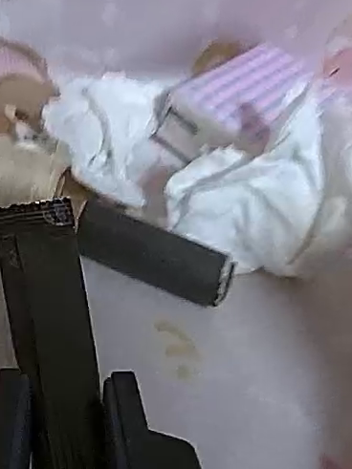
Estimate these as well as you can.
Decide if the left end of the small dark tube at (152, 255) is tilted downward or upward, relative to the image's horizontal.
up
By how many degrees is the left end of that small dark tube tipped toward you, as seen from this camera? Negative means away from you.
-2
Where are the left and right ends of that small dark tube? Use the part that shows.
(77, 222) and (228, 289)
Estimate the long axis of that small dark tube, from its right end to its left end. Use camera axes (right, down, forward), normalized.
[-0.92, -0.40, 0.02]
